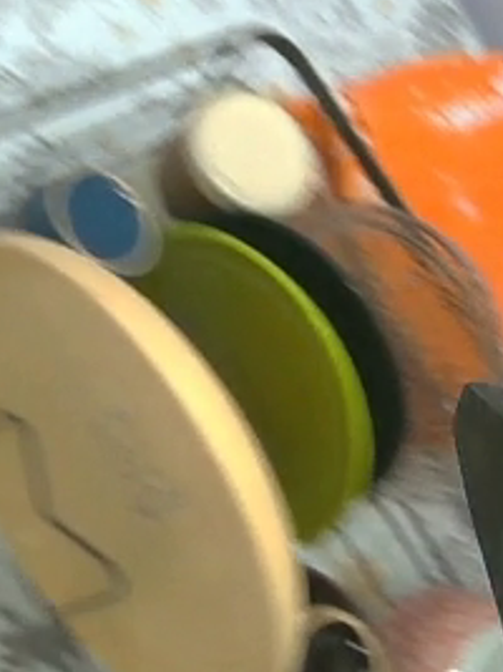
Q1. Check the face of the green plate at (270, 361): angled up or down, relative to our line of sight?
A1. down

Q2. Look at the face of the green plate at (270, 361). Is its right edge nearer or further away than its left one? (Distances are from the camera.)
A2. nearer

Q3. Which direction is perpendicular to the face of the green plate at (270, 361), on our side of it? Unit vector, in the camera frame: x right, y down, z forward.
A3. (-0.62, 0.34, -0.71)

